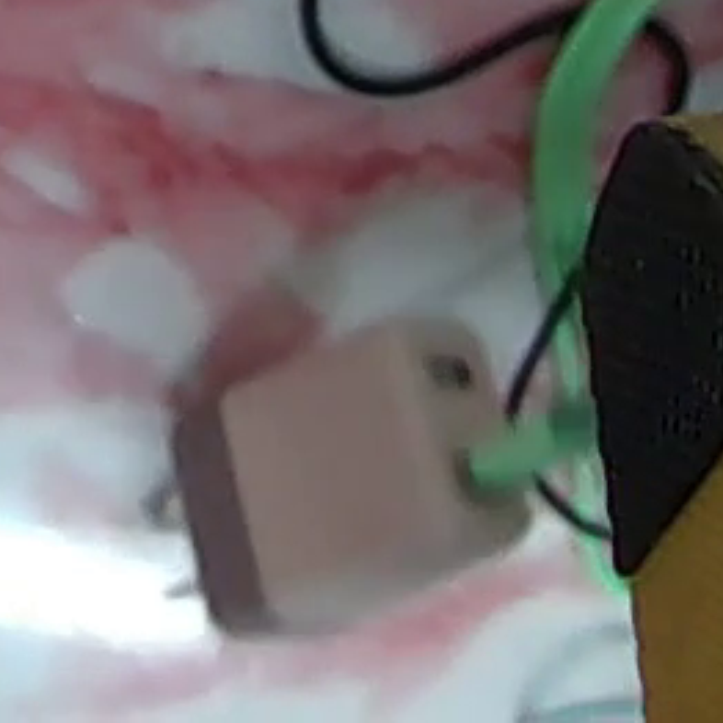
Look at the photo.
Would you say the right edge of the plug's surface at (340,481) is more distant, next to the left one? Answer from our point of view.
No.
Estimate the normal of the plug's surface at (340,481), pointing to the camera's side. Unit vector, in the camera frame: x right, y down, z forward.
x=-0.42, y=-0.11, z=-0.90
